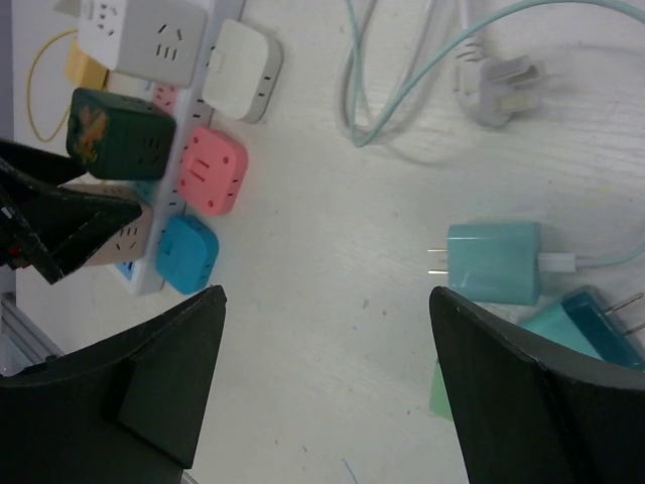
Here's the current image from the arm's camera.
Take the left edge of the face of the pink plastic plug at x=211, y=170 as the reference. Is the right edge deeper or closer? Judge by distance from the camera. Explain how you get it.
Normal (right, down, forward): x=-0.51, y=0.14, z=-0.85
Result: closer
